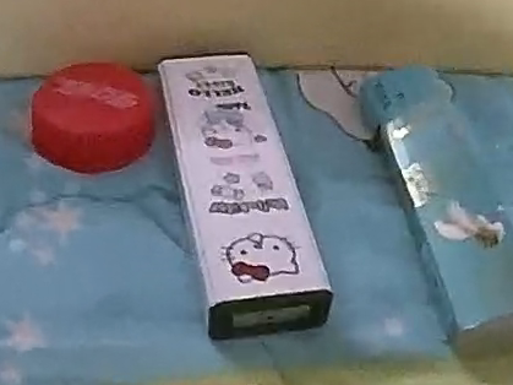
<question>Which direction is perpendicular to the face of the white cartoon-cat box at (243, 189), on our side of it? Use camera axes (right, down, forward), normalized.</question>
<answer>x=0.10, y=-0.68, z=-0.72</answer>
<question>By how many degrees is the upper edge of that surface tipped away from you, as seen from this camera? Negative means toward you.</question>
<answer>43</answer>
